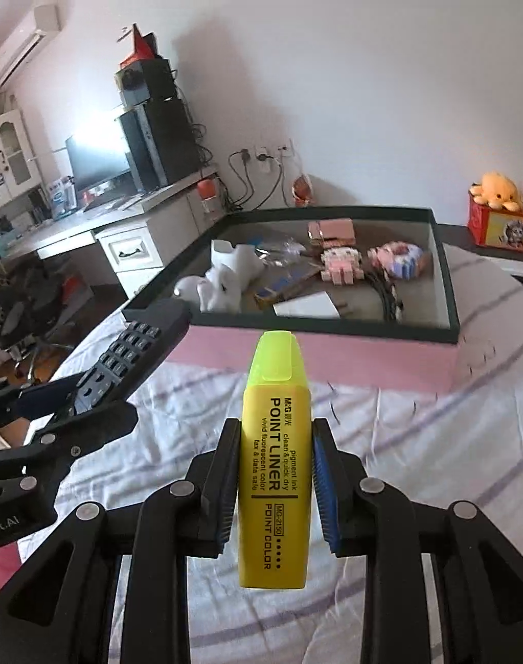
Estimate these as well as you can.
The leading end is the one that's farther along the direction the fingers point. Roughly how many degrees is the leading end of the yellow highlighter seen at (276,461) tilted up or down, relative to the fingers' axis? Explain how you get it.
Ends: upper (278,331); lower (272,588)
Axis, lower to upper (right, down, forward): (0.04, -0.83, 0.56)
Fingers: (0.03, -0.20, 0.98)
Result: Up by 44°
